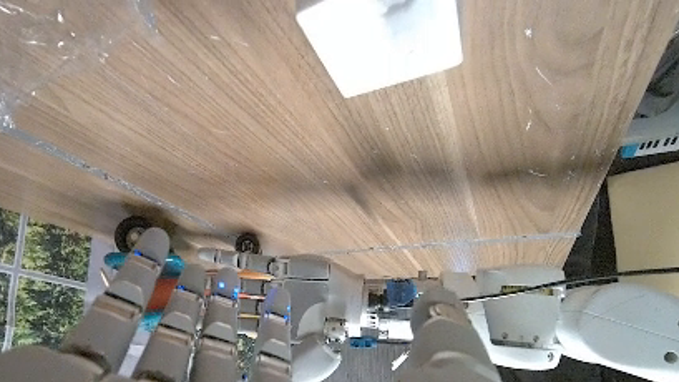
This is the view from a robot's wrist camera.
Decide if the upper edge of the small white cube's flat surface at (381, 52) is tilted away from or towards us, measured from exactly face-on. towards
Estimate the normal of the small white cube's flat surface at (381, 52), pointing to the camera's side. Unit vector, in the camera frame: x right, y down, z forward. x=-0.02, y=0.91, z=-0.40
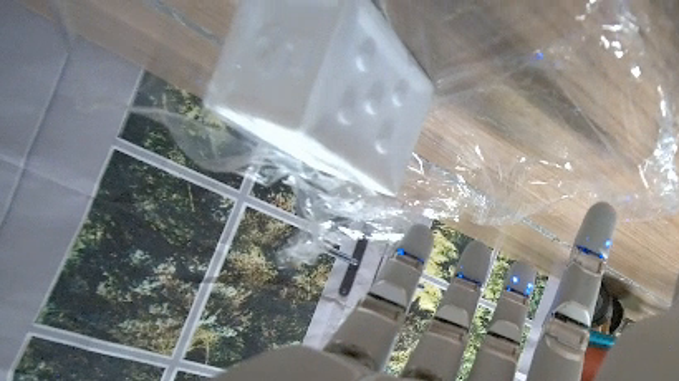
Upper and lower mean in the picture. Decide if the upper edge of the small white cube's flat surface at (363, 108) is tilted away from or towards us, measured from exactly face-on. towards
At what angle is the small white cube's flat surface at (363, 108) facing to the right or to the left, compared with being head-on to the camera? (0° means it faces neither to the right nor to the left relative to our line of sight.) 42 degrees right
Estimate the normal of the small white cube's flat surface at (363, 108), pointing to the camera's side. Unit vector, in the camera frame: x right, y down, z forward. x=0.62, y=0.20, z=-0.76
